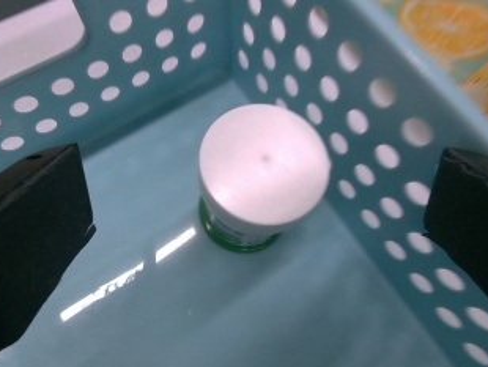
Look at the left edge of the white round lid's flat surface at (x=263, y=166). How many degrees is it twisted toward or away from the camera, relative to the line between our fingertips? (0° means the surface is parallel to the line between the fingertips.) away by 1°
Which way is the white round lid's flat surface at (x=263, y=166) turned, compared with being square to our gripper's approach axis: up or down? up
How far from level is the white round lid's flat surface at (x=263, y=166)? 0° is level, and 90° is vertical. 3°
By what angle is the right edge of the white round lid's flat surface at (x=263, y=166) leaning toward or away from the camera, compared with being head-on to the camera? away by 4°
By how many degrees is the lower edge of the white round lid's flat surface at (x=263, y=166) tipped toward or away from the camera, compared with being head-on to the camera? toward by 21°
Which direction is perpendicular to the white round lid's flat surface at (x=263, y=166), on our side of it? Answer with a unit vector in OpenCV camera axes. x=0.01, y=-0.30, z=-0.95
